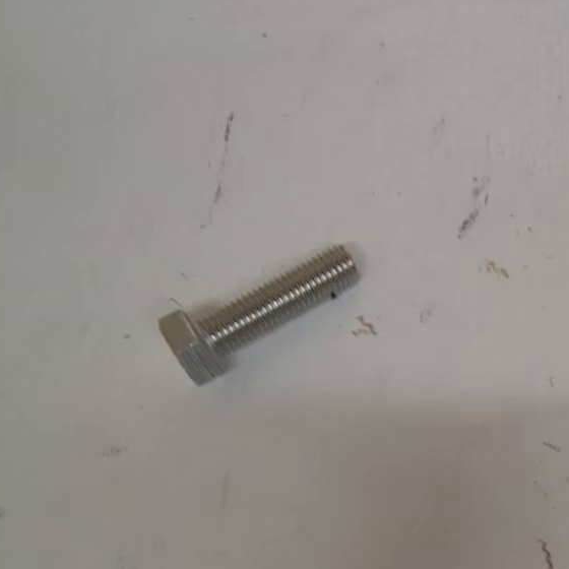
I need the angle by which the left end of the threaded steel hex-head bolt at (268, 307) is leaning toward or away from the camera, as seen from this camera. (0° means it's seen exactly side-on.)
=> toward the camera by 3 degrees
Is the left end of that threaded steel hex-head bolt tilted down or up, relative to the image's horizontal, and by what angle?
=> down by 30 degrees
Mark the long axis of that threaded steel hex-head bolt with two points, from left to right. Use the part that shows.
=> (176, 360) and (356, 256)
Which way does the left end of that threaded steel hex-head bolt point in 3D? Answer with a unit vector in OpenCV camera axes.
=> x=-0.86, y=0.50, z=-0.08
